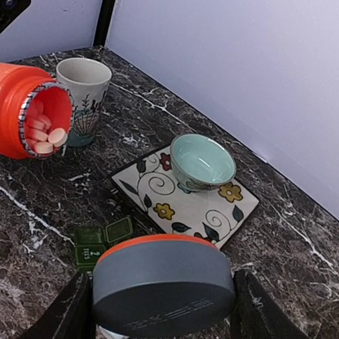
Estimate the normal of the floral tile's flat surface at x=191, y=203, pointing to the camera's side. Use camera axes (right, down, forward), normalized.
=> x=0.30, y=-0.66, z=-0.68
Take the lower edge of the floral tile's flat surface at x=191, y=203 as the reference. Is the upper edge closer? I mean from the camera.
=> No.
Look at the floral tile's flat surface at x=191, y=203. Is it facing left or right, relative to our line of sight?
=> Right.
